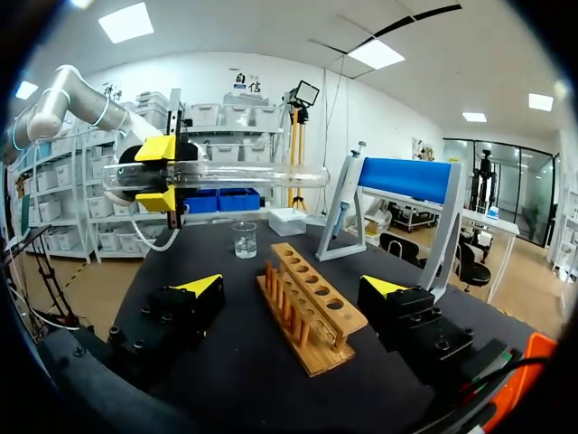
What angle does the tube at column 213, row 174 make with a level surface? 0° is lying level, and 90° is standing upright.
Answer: 3 degrees.
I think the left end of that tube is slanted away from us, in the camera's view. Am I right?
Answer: No.
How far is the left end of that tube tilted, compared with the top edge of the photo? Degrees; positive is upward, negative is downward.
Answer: -1
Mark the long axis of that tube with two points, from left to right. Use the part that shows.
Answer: column 102, row 180 and column 329, row 178
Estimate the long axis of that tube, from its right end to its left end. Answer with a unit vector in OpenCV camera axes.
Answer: x=-0.88, y=0.06, z=-0.47
